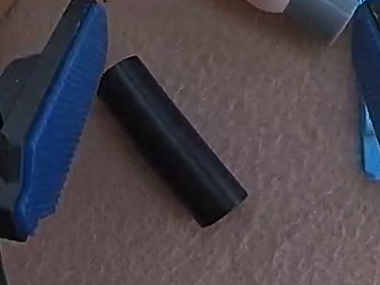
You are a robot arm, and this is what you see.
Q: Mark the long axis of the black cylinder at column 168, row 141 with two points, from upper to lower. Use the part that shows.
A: column 110, row 65 and column 229, row 214
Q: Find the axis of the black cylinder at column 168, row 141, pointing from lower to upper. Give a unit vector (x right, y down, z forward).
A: [-0.61, -0.79, 0.01]
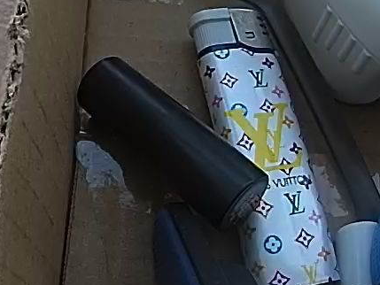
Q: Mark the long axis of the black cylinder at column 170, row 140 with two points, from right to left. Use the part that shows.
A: column 250, row 214 and column 89, row 68
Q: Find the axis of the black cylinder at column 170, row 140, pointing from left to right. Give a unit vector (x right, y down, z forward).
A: [0.69, 0.61, -0.39]
